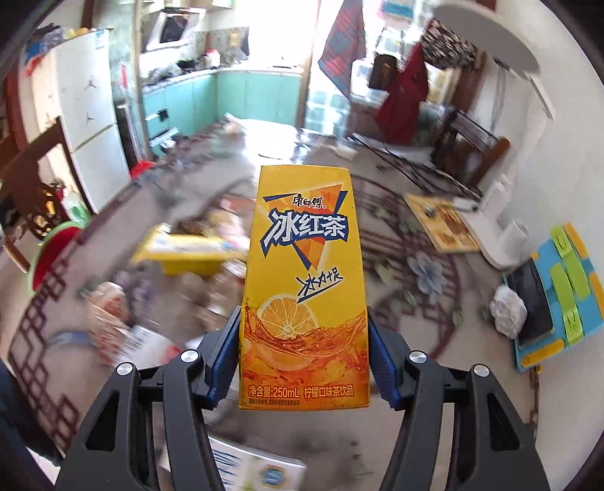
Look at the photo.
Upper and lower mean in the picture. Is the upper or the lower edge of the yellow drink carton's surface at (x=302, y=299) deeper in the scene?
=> upper
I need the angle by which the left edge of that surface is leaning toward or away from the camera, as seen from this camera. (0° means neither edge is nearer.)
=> 5° toward
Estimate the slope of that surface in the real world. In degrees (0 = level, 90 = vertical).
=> 16°
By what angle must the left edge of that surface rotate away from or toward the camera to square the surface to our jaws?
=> turn it 4° away from the camera
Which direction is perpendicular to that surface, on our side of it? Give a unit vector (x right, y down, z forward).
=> x=0.08, y=-0.44, z=-0.89
